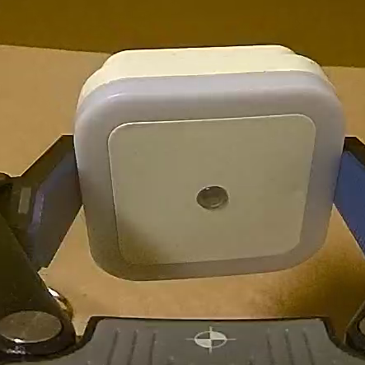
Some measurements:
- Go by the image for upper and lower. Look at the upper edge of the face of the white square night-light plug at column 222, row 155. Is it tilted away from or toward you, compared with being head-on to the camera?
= toward me
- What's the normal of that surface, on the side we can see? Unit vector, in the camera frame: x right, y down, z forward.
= [0.07, 0.58, -0.81]
